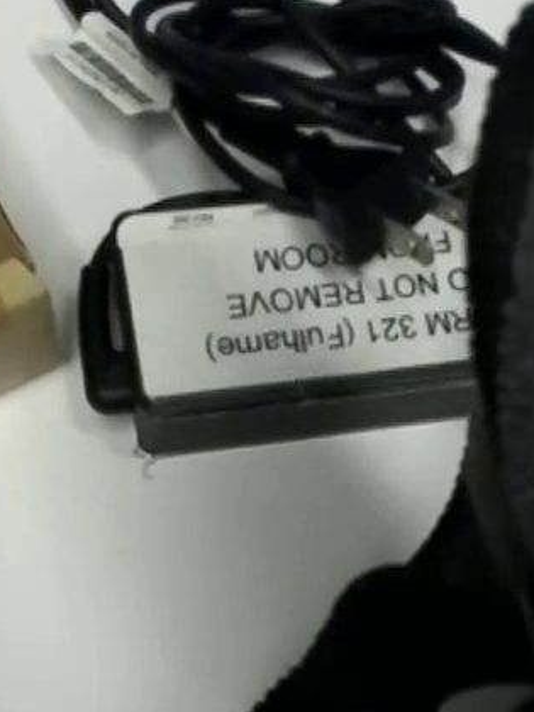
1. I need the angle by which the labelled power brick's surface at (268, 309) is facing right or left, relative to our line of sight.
Right by 7°.
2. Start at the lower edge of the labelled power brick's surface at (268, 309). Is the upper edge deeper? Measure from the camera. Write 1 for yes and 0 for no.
1
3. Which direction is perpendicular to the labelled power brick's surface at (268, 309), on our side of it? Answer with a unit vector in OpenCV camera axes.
x=0.11, y=-0.34, z=-0.93
